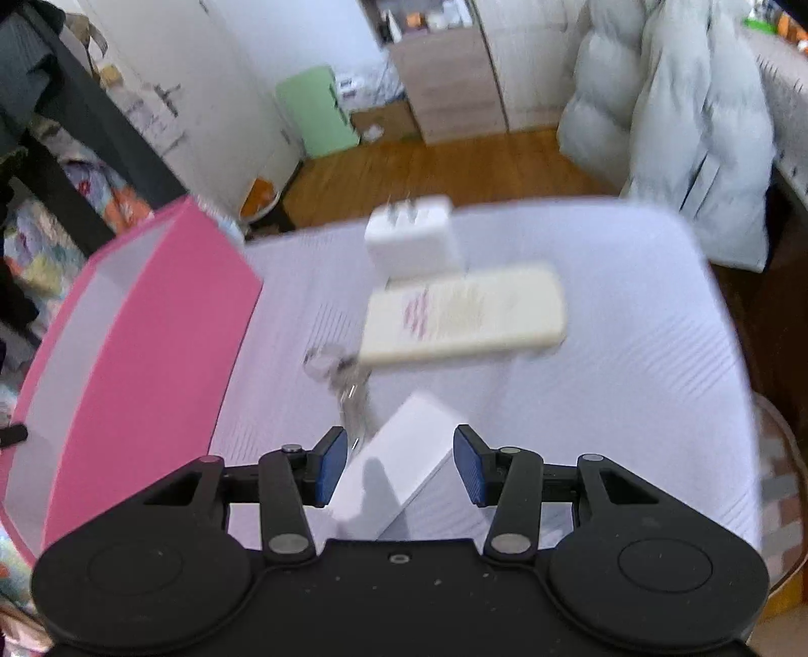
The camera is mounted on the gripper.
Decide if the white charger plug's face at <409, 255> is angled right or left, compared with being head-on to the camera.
Left.

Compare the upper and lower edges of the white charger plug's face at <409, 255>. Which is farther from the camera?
The lower edge.

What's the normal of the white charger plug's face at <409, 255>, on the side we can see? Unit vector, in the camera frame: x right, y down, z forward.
x=-0.13, y=0.76, z=-0.64

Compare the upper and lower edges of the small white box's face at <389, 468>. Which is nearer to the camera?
The lower edge.

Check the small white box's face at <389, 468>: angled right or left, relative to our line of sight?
Left.

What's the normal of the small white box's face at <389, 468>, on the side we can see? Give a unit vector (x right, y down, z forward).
x=-0.33, y=-0.57, z=-0.75

